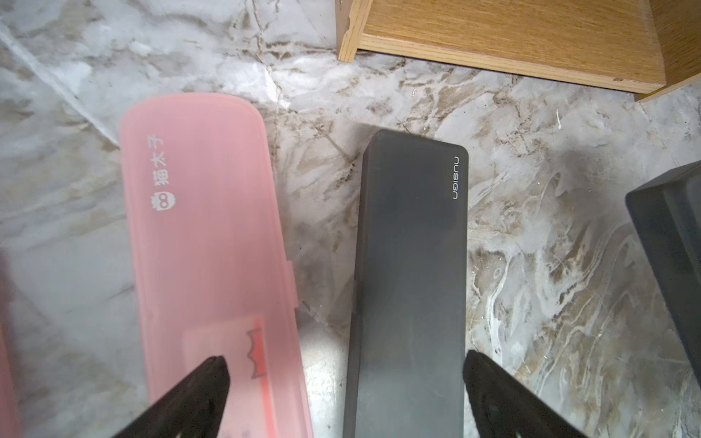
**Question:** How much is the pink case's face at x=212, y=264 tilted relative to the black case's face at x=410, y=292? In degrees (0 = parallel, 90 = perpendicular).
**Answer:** 2°

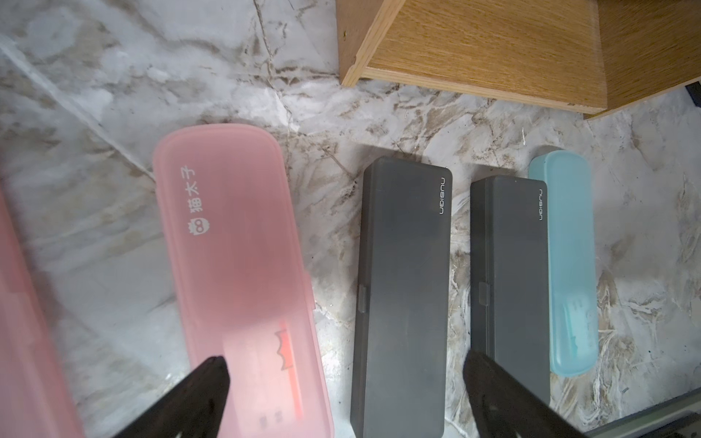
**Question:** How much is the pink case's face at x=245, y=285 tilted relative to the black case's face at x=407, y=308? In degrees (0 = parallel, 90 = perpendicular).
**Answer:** 2°

